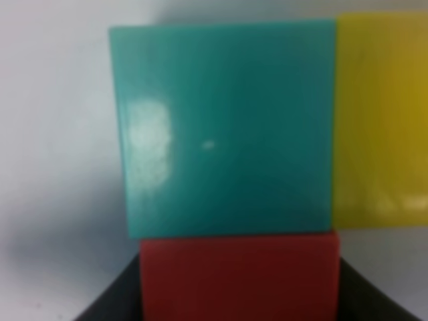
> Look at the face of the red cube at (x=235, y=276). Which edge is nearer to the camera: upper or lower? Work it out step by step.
Normal (right, down, forward): x=0.00, y=0.19, z=-0.98
Result: the upper edge
